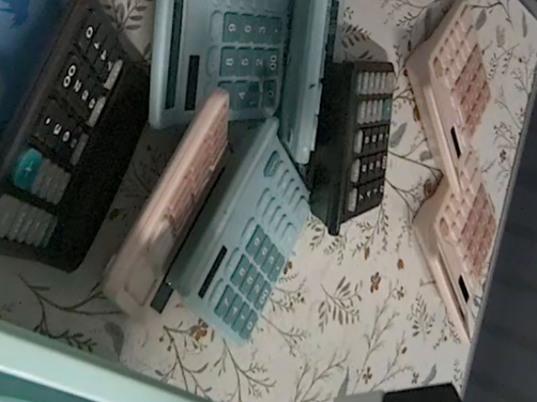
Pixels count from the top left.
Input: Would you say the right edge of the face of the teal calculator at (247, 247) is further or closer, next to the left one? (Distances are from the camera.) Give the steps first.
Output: Normal (right, down, forward): x=0.84, y=0.36, z=-0.41
Result: Further.
